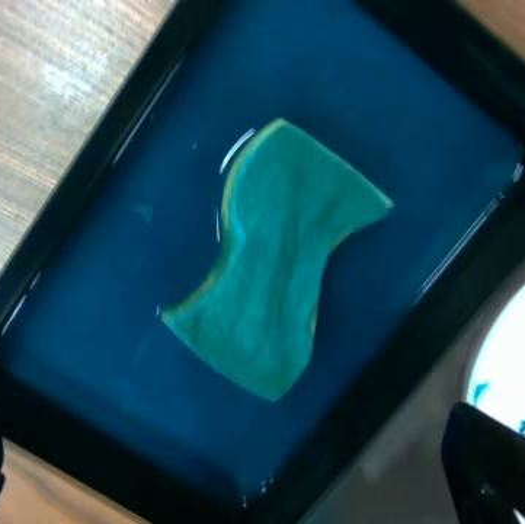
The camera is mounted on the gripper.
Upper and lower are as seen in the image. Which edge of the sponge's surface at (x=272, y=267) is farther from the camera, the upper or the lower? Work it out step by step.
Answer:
Normal (right, down, forward): x=0.08, y=0.23, z=-0.97
Result: the lower edge
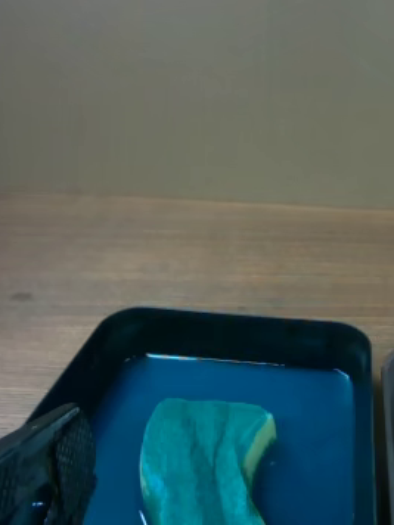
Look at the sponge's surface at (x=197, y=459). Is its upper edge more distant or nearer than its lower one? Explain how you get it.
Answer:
Normal (right, down, forward): x=-0.10, y=-0.84, z=-0.53
Result: more distant
